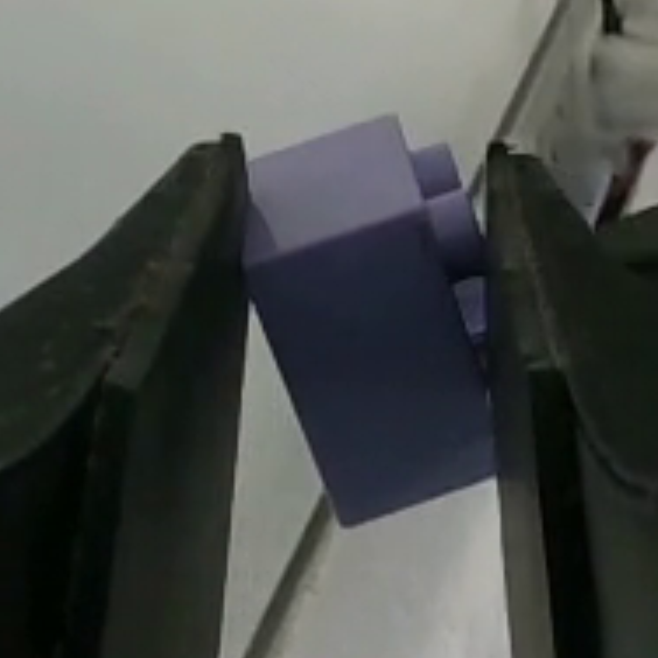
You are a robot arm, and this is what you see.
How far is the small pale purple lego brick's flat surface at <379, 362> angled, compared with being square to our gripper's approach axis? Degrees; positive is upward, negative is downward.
31
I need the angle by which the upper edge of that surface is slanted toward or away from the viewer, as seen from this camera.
Toward the viewer by 34 degrees
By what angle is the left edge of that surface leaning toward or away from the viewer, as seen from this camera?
Toward the viewer by 6 degrees
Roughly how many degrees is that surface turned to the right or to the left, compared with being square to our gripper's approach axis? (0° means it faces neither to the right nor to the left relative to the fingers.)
To the right by 8 degrees
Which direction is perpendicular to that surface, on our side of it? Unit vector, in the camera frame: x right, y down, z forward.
x=0.05, y=0.53, z=-0.85
